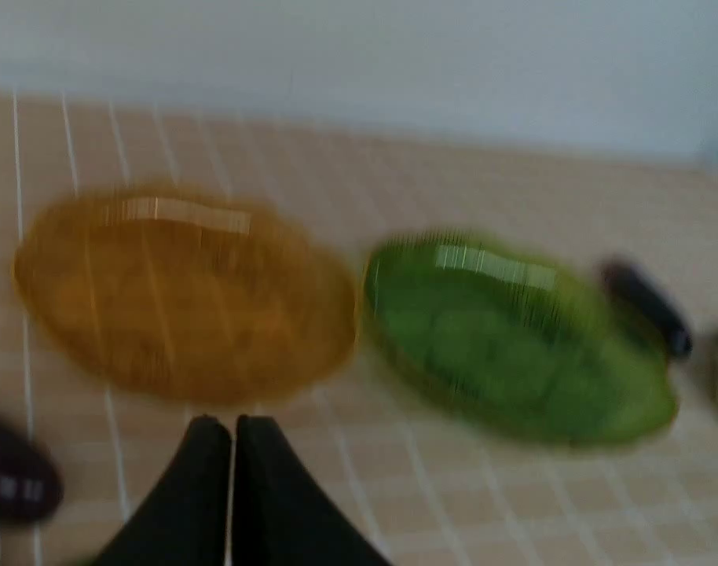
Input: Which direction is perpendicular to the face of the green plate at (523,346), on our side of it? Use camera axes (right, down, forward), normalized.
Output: [0.35, -0.54, -0.77]
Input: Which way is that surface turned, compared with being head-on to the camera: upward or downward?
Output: Up
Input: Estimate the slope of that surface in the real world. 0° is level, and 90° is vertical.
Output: 2 degrees
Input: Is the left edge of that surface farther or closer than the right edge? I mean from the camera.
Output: Closer
